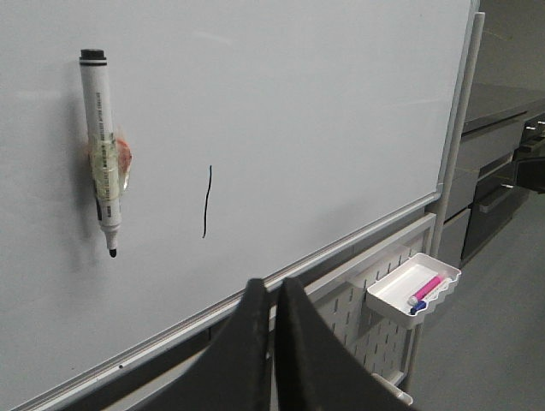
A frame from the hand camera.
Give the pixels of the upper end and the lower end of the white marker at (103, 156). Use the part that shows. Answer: (92, 49) and (113, 257)
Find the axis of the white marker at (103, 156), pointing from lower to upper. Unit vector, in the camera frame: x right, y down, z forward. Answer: (0.04, -0.93, -0.37)
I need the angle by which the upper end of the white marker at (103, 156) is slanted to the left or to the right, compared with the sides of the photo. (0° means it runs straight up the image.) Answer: 6 deg left
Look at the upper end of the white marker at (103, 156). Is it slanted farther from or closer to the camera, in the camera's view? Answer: Closer
